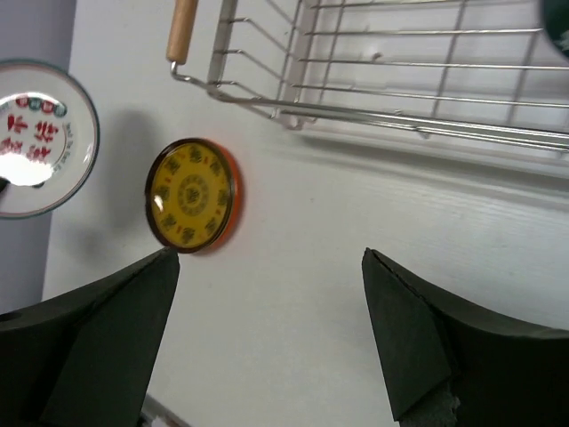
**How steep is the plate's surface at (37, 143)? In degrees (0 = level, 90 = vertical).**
33°

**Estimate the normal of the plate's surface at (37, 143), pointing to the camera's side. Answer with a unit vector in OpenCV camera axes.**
x=0.02, y=-0.04, z=-1.00

